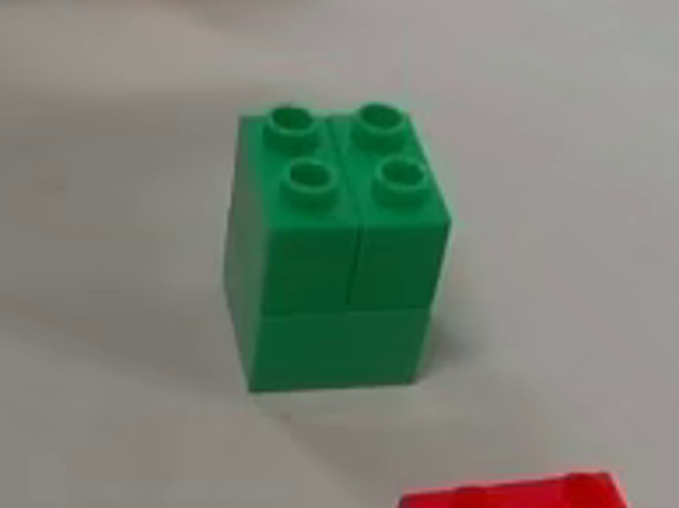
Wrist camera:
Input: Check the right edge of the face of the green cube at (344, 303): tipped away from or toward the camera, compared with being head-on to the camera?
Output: Away
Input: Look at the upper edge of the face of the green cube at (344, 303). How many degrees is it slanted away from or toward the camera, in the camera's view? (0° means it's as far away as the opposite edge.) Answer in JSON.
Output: {"direction": "toward", "degrees": 45}
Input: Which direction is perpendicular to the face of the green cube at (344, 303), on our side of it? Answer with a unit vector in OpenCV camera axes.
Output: [0.20, 0.67, -0.71]
